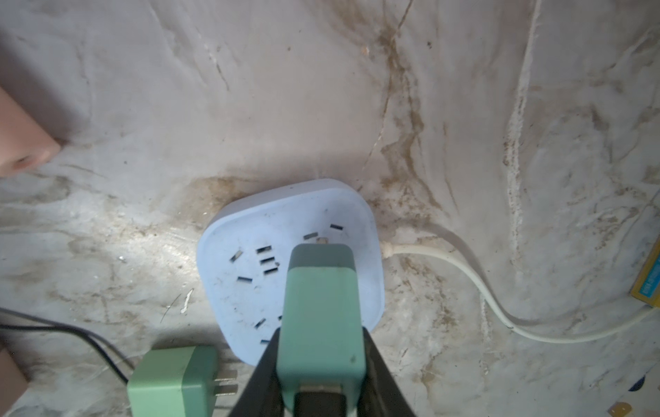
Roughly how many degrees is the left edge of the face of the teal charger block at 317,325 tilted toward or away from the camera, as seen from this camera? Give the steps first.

Normal (right, down, forward): (0.06, -0.67, -0.74)
Result: 1 deg toward

